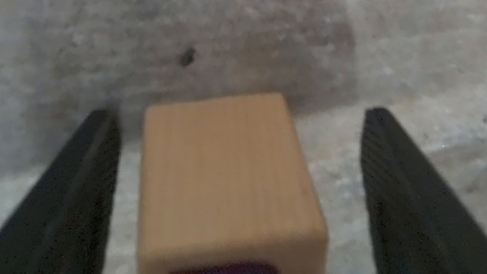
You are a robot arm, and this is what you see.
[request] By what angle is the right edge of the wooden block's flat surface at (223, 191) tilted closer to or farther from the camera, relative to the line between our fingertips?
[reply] 1 degree closer
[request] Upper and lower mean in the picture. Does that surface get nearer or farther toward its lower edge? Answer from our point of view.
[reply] nearer
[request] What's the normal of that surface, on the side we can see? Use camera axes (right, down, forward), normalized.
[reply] x=-0.02, y=-0.70, z=-0.71
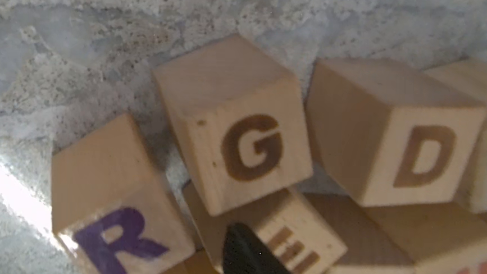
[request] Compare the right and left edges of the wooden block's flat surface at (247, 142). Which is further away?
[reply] right
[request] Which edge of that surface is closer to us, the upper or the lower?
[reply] upper
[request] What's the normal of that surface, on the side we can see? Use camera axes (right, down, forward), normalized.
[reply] x=0.42, y=0.54, z=-0.73
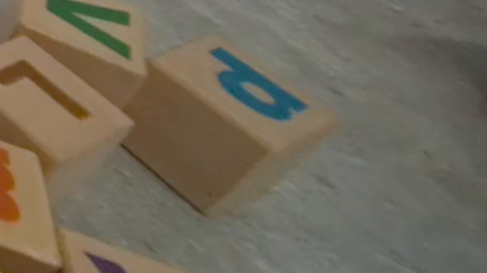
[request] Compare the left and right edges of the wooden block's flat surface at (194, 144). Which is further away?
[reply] left
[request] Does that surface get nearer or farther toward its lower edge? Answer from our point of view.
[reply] farther
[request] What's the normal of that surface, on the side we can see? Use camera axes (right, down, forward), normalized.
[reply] x=-0.42, y=0.34, z=-0.84
